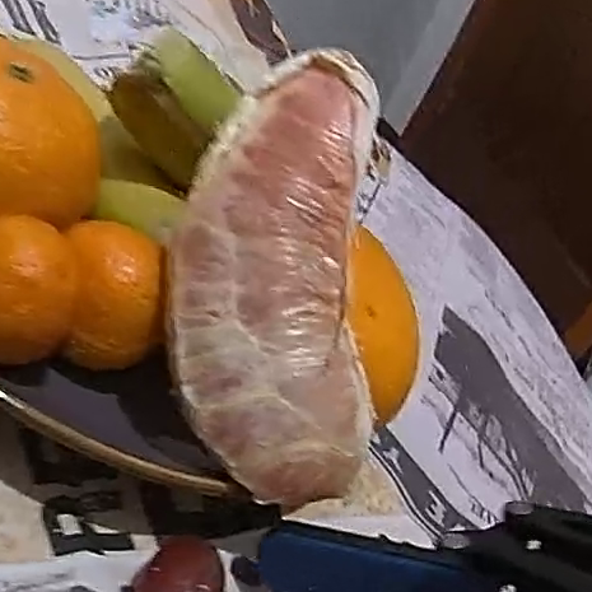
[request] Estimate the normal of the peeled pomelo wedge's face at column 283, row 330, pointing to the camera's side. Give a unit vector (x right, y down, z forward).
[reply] [0.19, -0.13, -0.97]
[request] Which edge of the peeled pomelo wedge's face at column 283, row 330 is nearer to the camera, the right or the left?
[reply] The left edge.
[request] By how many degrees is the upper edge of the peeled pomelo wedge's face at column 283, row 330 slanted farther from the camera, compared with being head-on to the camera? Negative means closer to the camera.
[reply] 5
